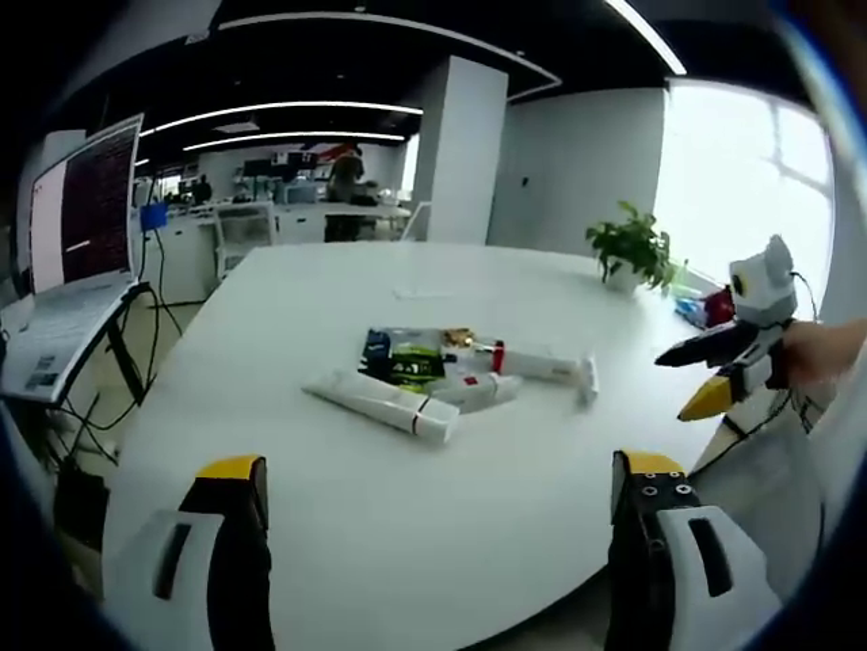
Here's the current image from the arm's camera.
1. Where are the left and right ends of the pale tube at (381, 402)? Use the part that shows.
(309, 372) and (455, 426)
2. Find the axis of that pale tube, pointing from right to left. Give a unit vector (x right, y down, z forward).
(-0.90, -0.18, 0.39)
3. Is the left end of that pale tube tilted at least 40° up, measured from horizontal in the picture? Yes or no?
No
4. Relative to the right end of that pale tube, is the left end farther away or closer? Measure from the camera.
Farther away
